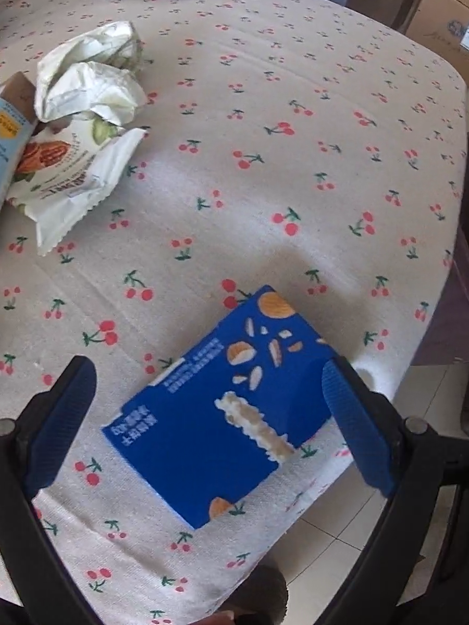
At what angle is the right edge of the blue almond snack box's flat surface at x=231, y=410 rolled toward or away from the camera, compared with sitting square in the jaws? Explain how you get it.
Normal (right, down, forward): [0.08, -0.26, -0.96]
Line between the fingertips: [1.00, 0.00, 0.10]
Result: Toward by 1°
